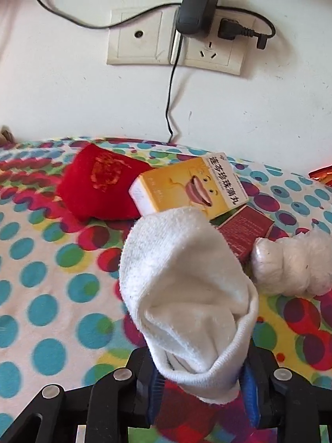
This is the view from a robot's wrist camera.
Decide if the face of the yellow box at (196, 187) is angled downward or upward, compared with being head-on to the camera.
Upward.

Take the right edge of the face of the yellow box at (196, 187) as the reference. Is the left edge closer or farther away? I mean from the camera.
Closer.

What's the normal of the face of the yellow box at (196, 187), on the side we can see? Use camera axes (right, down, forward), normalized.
(0.37, -0.29, -0.88)

